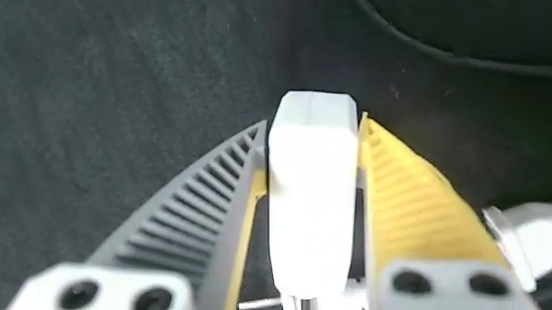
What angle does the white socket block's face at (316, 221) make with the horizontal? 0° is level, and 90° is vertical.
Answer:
6 deg
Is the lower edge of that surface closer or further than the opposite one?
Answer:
further
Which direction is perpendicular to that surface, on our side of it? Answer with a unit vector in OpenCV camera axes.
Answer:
[-0.06, 0.57, -0.82]
